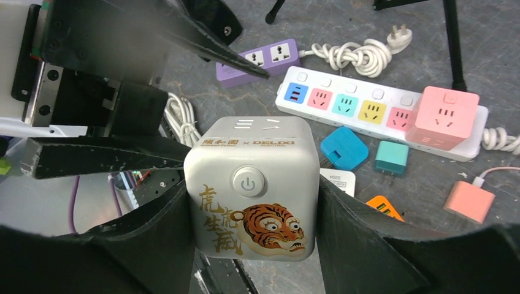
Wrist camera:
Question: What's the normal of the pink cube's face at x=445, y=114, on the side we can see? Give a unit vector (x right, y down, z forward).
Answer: [-0.30, -0.25, -0.92]

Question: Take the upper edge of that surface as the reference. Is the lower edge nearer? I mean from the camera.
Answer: Yep

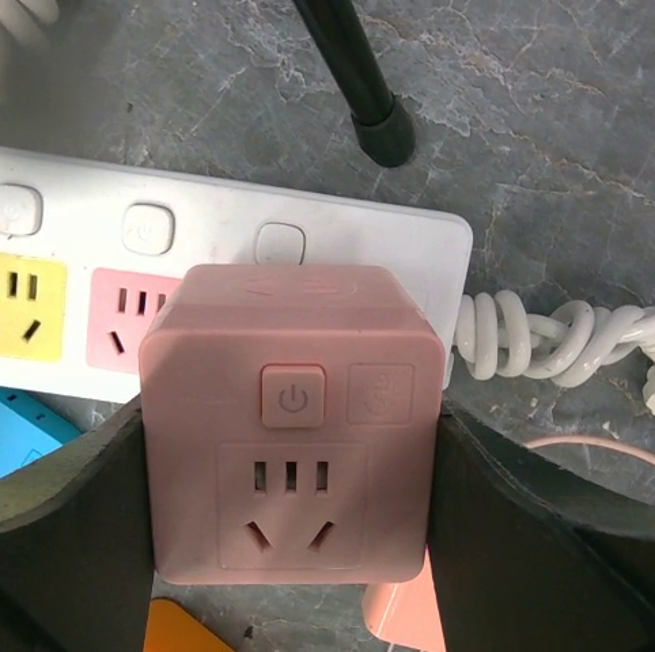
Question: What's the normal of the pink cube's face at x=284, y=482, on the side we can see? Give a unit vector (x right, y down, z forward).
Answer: [0.10, 0.24, -0.97]

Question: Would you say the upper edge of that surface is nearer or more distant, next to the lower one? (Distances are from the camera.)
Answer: Nearer

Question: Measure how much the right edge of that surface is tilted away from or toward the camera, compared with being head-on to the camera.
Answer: 2 deg away

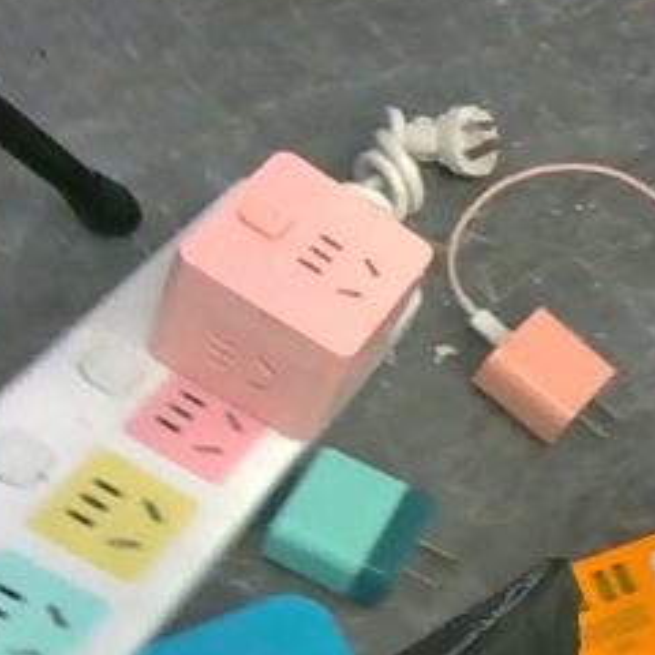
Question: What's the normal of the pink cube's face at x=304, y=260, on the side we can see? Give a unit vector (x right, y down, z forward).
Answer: [0.25, -0.51, -0.82]

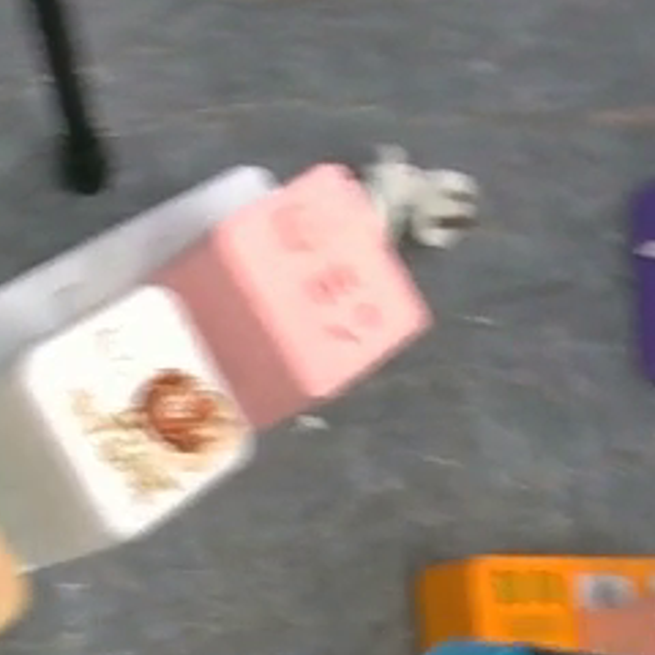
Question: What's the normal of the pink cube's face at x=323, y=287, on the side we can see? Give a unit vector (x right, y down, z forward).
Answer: [0.63, -0.30, -0.71]

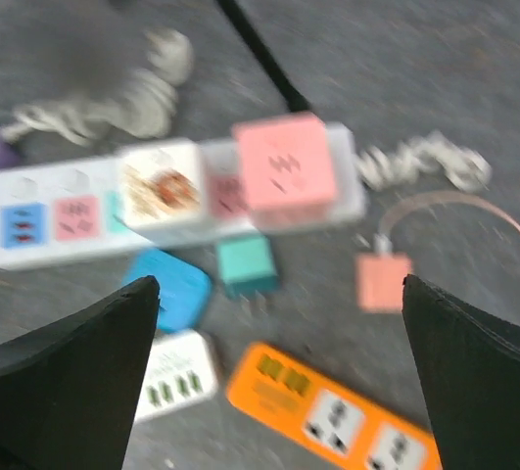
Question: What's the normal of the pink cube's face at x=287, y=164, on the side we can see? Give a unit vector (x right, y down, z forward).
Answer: [-0.07, -0.18, -0.98]

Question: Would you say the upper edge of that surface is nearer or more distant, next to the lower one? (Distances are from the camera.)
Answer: More distant

